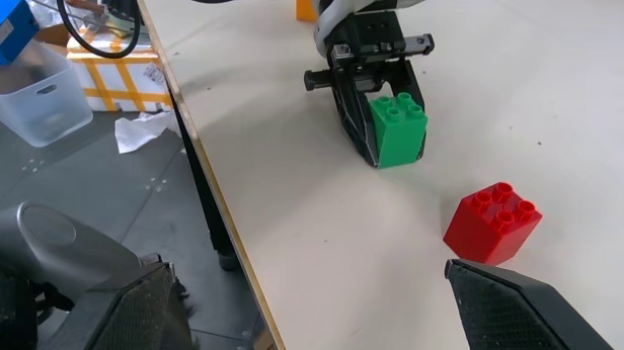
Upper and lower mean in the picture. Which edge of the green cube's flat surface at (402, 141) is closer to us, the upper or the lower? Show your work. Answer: Normal (right, down, forward): x=0.28, y=0.59, z=-0.75
Result: The upper edge
